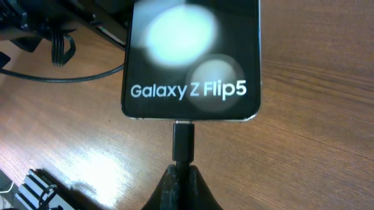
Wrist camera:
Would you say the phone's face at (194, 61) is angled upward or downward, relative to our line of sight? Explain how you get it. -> Normal (right, down, forward): [-0.23, -0.17, -0.96]
Result: up
